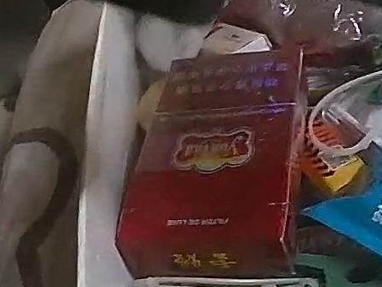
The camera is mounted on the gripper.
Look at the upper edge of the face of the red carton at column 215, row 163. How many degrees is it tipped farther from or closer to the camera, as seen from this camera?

Farther from the camera by 40°.

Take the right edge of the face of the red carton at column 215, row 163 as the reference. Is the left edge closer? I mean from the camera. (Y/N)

N

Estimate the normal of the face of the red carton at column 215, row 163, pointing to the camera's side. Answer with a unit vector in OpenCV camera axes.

x=-0.29, y=-0.65, z=-0.70

